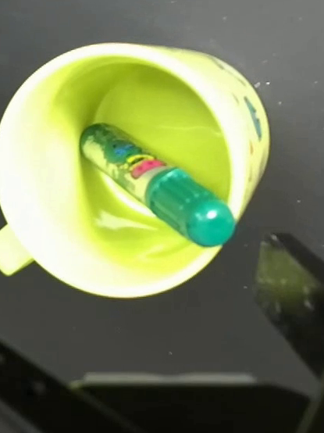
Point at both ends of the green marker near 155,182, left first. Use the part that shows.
86,128 and 228,239
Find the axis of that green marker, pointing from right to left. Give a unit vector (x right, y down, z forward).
x=-0.40, y=-0.37, z=0.84
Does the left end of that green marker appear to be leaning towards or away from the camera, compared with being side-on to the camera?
Away.
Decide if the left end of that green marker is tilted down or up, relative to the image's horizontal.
Up.
